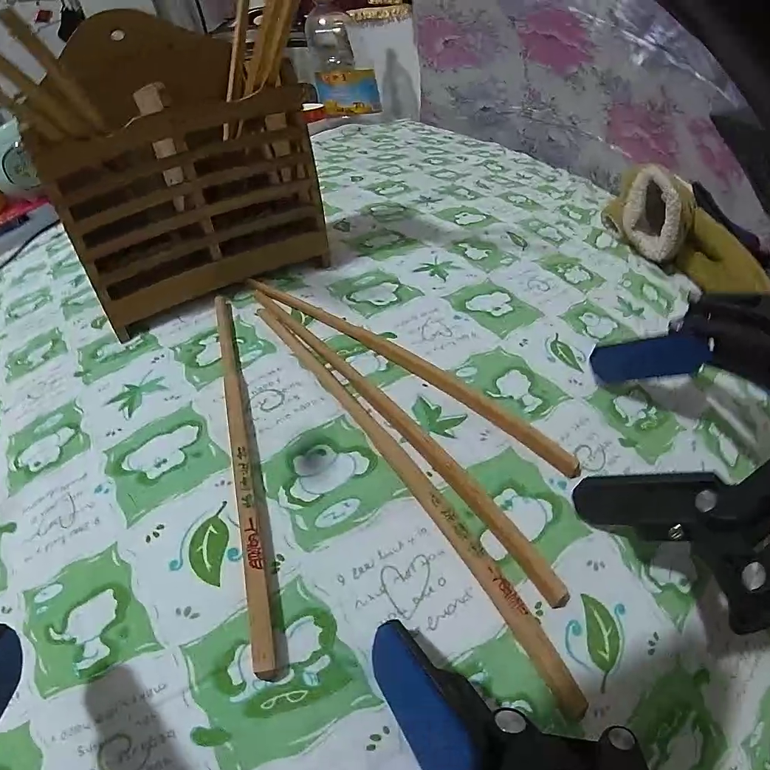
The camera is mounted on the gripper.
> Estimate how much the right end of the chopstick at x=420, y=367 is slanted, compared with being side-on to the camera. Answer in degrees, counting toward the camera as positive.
30
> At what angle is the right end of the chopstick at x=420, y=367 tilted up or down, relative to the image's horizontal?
down by 30°
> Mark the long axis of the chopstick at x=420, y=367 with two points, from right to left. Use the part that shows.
x=578, y=475 and x=247, y=282
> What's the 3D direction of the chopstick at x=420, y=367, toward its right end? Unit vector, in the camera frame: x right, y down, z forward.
[0.76, 0.45, -0.46]
